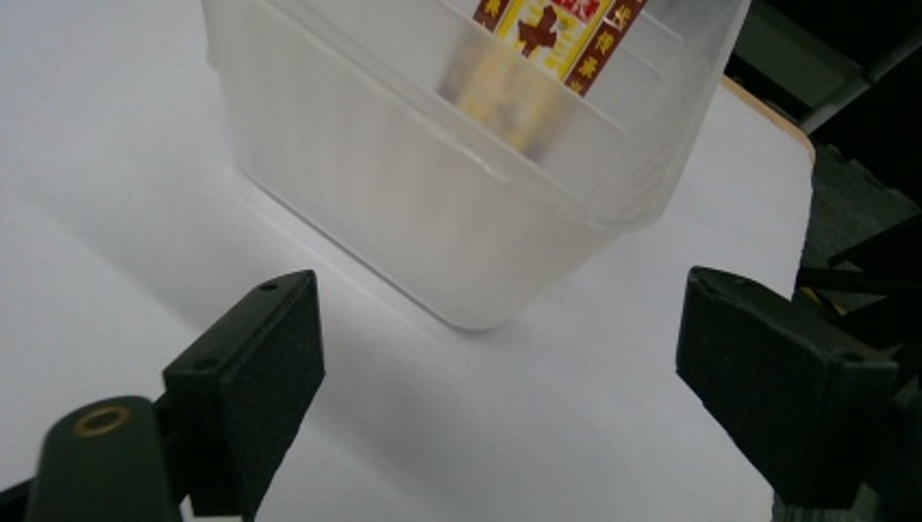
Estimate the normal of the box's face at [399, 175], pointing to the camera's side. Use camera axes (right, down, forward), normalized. [-0.51, 0.69, -0.51]
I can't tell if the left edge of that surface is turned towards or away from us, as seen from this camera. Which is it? Away from us.
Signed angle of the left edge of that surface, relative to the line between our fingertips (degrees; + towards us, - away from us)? -31
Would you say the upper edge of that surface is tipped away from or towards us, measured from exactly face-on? Towards us.
